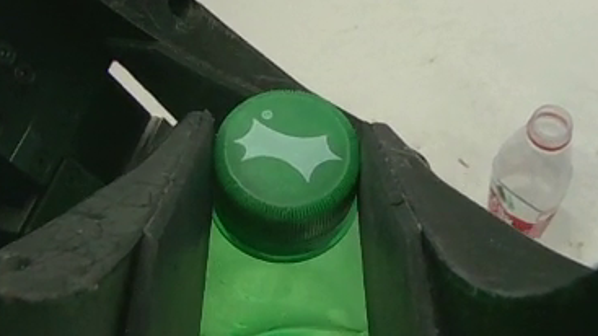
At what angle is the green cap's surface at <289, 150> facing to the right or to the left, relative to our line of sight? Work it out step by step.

Normal (right, down, forward): x=0.02, y=-0.46, z=-0.89
Result: 1° right.

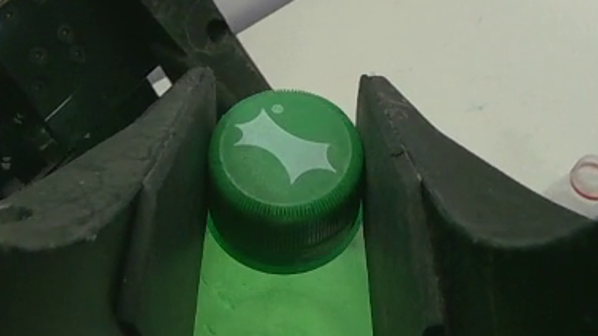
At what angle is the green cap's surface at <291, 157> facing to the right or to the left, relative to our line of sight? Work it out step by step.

Normal (right, down, forward): x=0.04, y=-0.54, z=-0.84
Result: 2° right.

